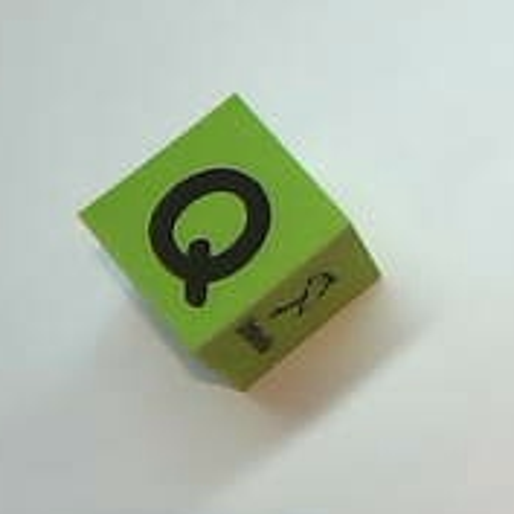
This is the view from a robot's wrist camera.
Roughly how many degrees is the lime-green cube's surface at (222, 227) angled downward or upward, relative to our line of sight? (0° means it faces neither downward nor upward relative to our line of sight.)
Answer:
Up by 18°
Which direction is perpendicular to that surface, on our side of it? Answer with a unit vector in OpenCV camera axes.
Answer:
[-0.25, -0.28, -0.93]
